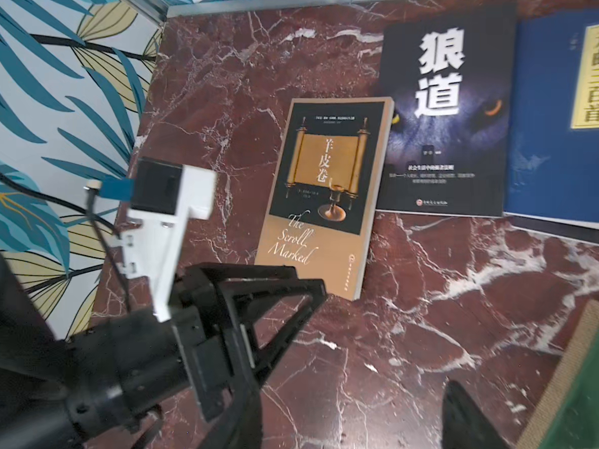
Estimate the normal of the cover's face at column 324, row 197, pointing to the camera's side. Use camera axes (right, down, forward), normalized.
x=-0.62, y=-0.12, z=-0.78

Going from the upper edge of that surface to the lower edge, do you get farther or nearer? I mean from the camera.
Nearer.

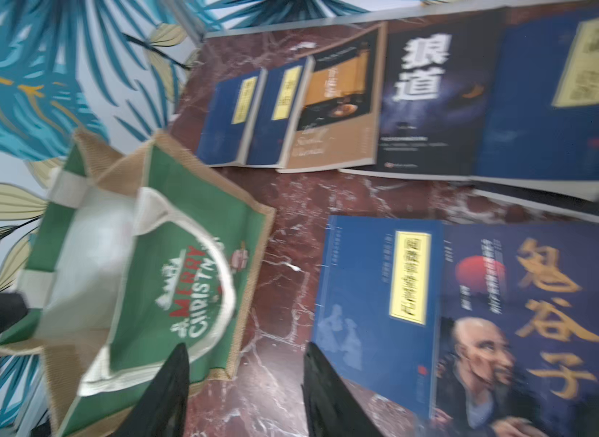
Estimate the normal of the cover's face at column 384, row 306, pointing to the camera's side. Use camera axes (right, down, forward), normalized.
x=-0.40, y=-0.25, z=-0.88

